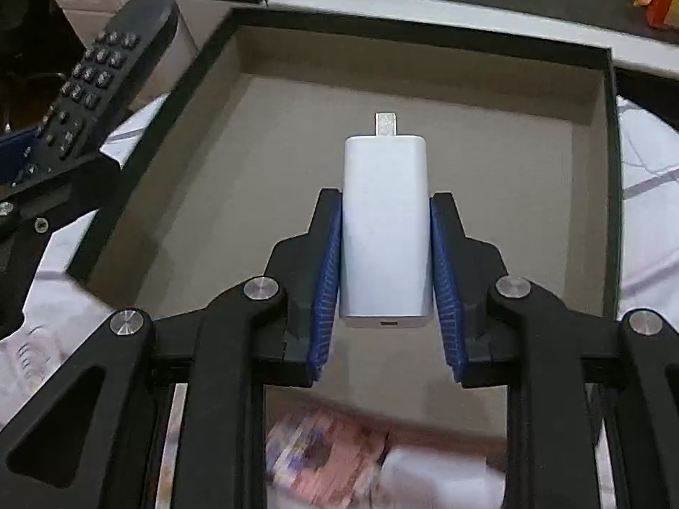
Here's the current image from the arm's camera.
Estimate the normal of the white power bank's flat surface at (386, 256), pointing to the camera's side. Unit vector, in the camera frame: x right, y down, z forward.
(-0.19, -0.10, -0.98)
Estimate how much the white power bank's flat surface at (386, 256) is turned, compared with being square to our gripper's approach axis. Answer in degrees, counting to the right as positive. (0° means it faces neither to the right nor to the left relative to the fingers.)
-8
